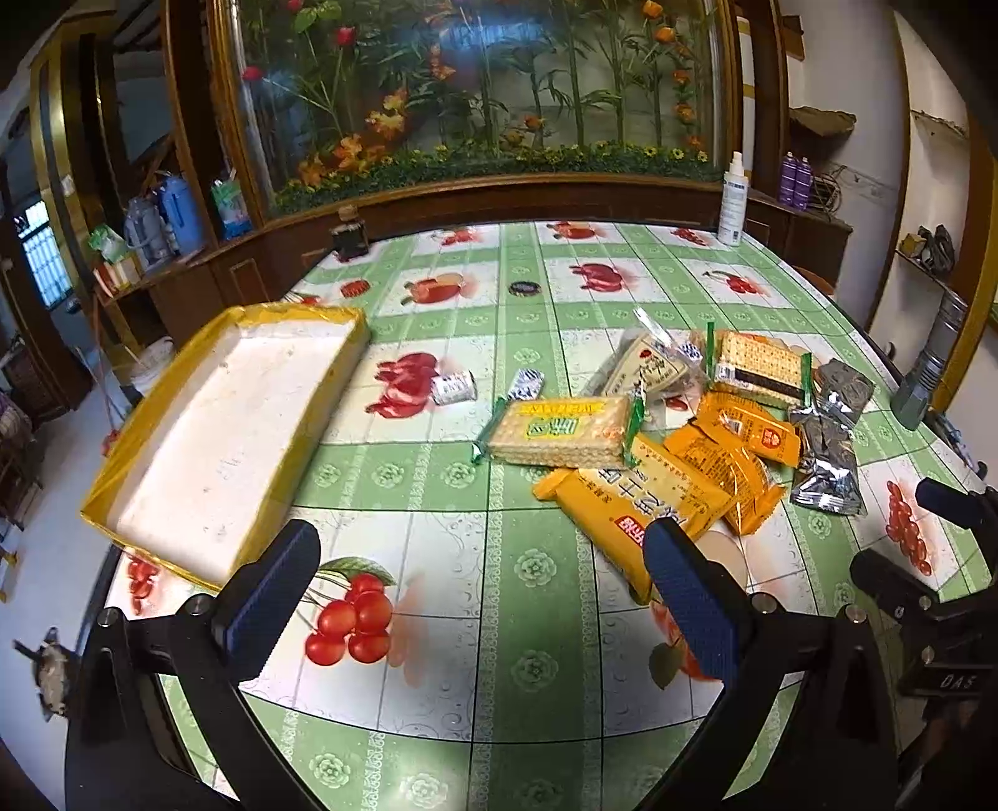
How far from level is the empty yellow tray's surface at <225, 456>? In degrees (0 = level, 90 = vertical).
5 deg
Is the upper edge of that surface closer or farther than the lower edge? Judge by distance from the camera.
Farther
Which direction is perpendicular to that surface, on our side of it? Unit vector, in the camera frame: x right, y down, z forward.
x=0.01, y=-0.72, z=-0.69
